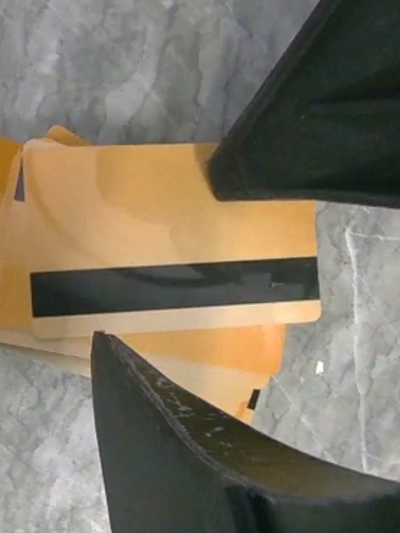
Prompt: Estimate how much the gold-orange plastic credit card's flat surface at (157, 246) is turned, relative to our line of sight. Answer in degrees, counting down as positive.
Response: -3

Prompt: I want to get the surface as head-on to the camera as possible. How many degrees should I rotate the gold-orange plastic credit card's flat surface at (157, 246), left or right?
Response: turn it left by 18 degrees

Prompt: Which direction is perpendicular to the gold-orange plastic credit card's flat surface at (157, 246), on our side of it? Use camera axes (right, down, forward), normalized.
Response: x=0.37, y=-0.02, z=-0.93

